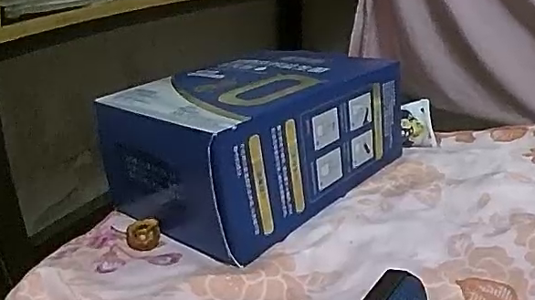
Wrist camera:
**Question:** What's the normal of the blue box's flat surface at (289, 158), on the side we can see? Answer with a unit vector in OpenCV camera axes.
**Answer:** [0.71, 0.11, -0.70]

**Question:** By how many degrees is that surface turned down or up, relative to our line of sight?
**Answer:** down by 10°

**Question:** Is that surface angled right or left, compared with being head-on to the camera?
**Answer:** right

